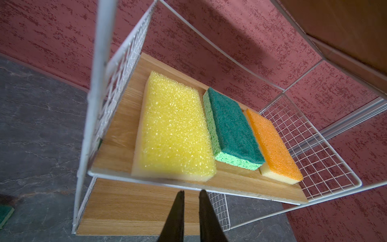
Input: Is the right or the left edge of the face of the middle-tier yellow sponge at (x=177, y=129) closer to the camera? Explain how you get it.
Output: Normal (right, down, forward): x=0.49, y=-0.62, z=-0.61
Result: The left edge
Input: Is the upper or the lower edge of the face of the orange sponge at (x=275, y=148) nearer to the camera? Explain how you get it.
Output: Normal (right, down, forward): x=0.51, y=-0.61, z=-0.61
Result: The lower edge
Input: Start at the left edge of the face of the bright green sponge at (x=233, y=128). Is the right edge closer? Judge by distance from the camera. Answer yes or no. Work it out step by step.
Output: Normal (right, down, forward): x=0.52, y=-0.61, z=-0.59
Result: No
